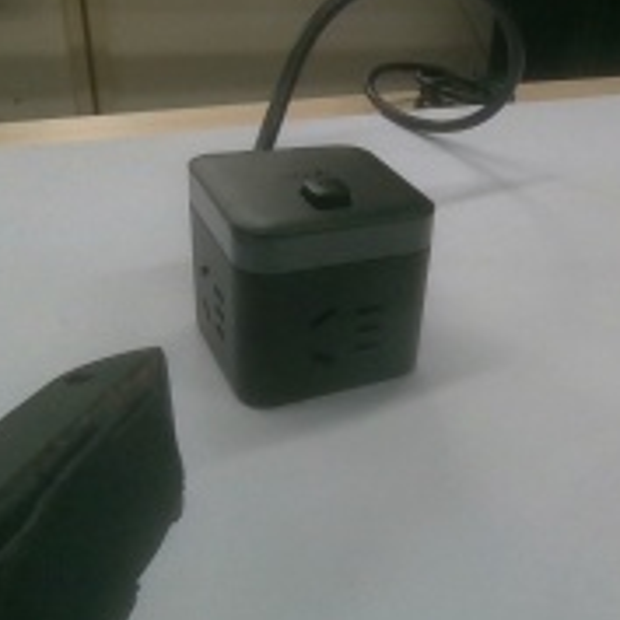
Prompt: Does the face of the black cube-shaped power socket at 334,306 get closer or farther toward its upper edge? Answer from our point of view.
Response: Closer.

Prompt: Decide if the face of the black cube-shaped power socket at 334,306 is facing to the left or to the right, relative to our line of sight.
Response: Right.

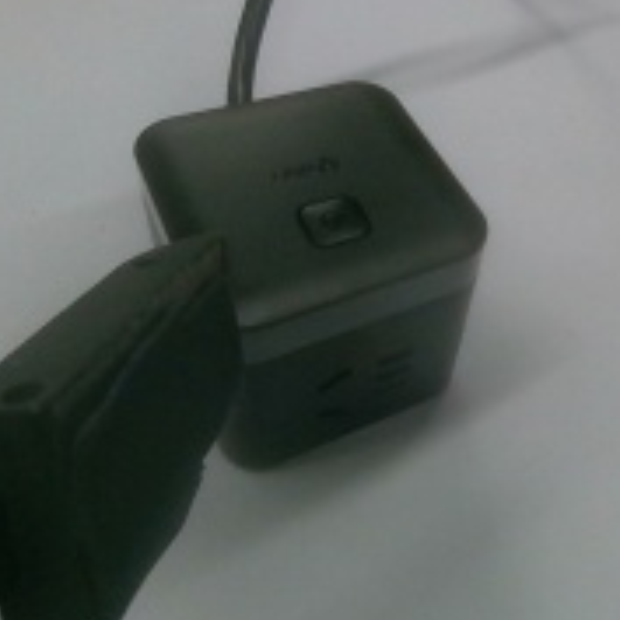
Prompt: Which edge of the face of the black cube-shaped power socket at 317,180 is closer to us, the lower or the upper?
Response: Lower.

